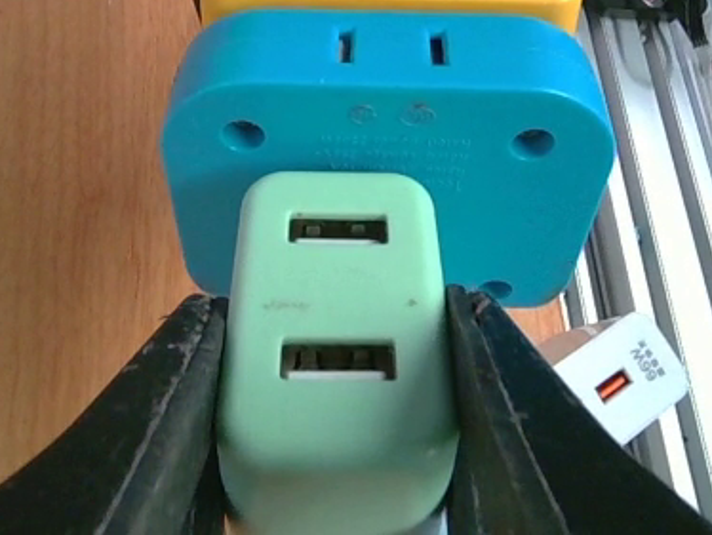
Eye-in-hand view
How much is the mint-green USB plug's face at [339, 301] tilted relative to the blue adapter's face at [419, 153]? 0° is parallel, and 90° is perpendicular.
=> 85°
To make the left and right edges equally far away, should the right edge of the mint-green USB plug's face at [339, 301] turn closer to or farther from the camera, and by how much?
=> turn it closer to the camera by 2°
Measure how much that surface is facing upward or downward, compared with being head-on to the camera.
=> up by 31°
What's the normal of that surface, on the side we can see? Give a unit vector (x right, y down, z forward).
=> (0.05, -0.55, -0.83)
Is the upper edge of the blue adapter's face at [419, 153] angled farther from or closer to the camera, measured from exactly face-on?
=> closer
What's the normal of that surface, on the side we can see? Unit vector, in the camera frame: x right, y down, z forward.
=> (-0.02, 0.78, -0.63)
